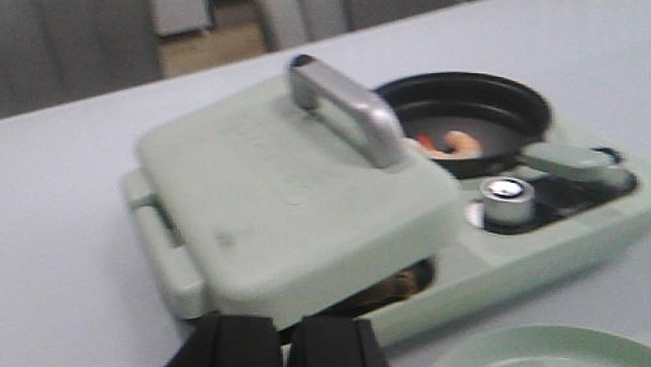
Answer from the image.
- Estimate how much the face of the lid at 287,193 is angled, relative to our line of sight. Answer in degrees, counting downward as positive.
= -54
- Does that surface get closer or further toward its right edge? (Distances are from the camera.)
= Closer.
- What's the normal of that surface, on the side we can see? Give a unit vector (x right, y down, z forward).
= x=-0.23, y=-0.79, z=-0.57
